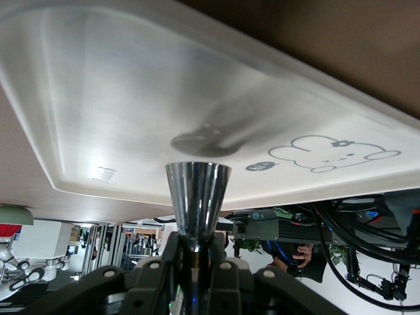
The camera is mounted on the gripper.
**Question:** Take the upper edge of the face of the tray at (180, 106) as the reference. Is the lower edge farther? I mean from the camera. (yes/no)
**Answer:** Yes.

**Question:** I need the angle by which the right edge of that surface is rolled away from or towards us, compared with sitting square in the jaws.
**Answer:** 5° towards us.

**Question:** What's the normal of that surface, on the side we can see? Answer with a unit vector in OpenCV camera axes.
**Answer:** [-0.06, 0.95, -0.30]

